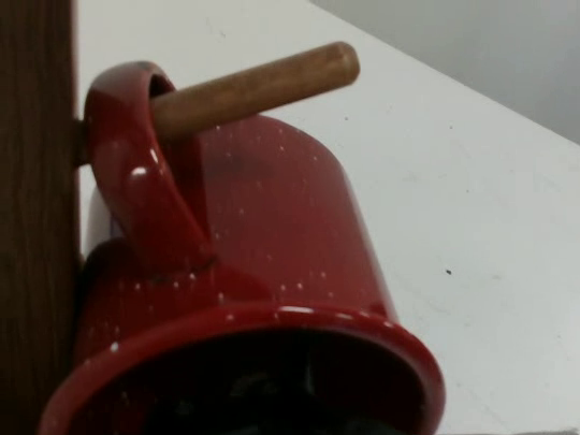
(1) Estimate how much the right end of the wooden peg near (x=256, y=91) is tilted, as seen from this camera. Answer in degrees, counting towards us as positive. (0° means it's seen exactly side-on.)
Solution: 7
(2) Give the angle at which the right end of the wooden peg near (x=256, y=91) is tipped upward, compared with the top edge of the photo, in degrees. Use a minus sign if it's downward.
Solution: 18
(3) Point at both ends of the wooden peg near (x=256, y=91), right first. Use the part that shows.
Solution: (x=356, y=57) and (x=153, y=125)
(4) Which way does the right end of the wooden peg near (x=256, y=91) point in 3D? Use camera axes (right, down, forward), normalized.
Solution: [0.94, -0.30, -0.14]
